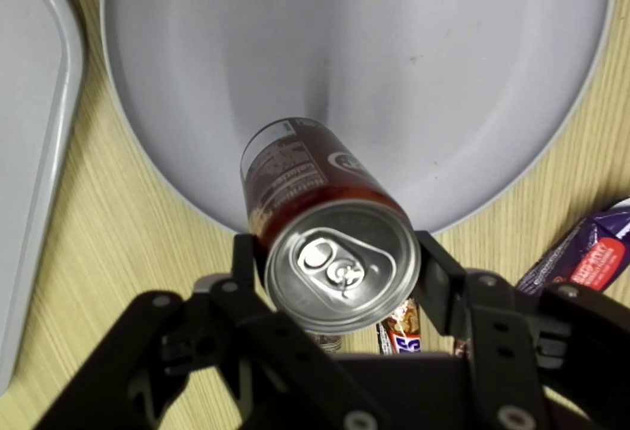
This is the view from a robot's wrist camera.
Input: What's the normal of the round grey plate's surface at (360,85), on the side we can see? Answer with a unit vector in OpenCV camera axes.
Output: (0.02, 0.48, -0.88)
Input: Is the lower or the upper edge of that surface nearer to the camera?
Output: The upper edge.
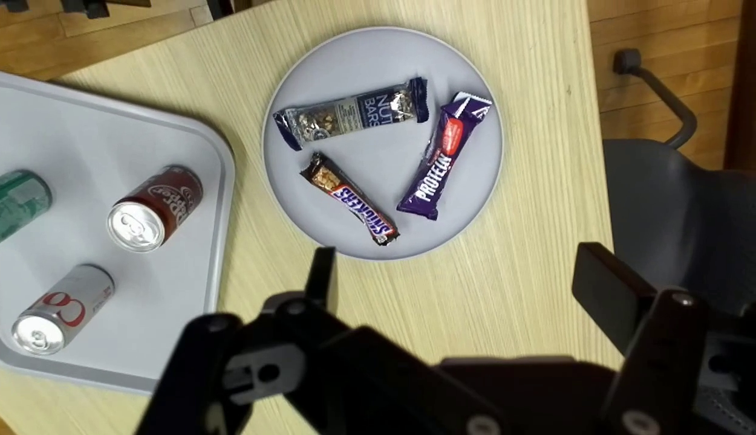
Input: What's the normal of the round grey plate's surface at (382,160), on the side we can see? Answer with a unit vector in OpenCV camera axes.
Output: (0.02, 0.43, -0.90)
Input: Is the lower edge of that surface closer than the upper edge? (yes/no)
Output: No.
